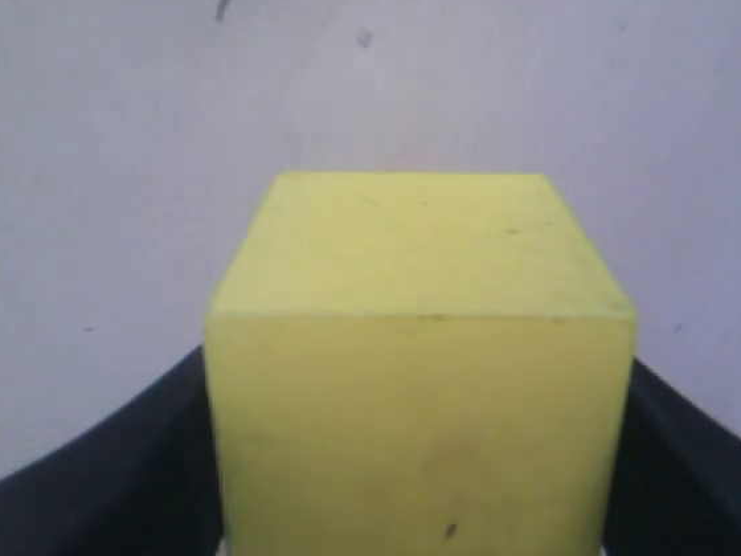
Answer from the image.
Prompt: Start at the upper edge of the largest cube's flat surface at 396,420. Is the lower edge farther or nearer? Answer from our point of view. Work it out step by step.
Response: Normal (right, down, forward): (-0.02, 0.46, -0.89)
Result: farther

